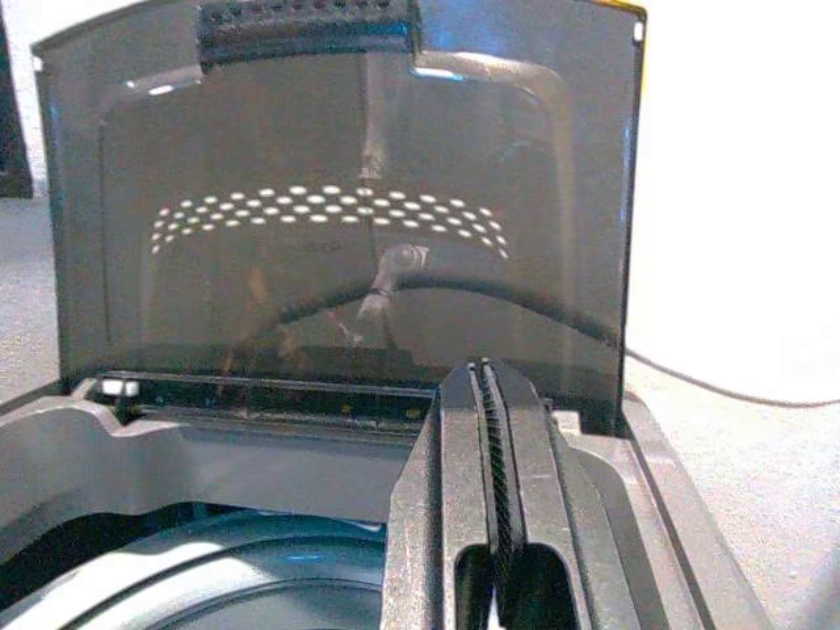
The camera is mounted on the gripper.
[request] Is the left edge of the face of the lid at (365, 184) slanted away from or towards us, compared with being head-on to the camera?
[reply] Away from us.
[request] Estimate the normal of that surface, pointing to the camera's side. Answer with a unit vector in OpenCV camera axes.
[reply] x=-0.20, y=0.27, z=-0.94
